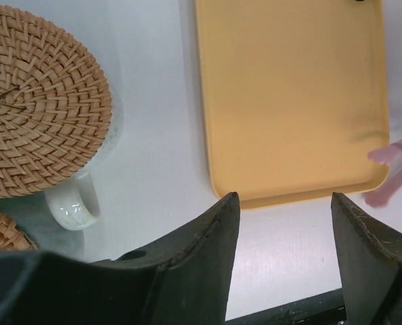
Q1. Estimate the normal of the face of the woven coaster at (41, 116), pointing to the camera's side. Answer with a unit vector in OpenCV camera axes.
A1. [0.16, 0.01, -0.99]

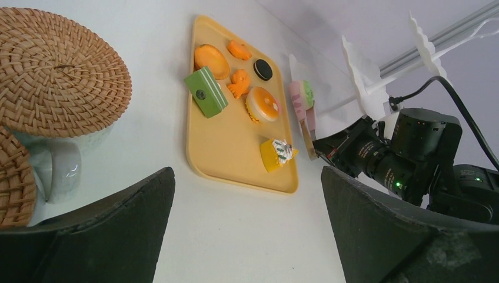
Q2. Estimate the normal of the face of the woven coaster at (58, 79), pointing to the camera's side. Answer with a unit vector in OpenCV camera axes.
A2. [0.67, -0.38, -0.64]

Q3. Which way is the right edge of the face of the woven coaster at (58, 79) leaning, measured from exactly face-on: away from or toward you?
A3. away from me

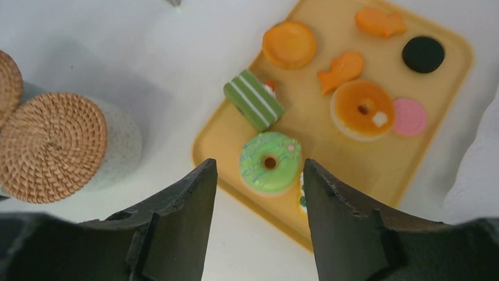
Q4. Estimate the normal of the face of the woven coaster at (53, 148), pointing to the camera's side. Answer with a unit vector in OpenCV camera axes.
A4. [-0.09, -0.22, -0.97]

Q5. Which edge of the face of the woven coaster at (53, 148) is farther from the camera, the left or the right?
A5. the left edge

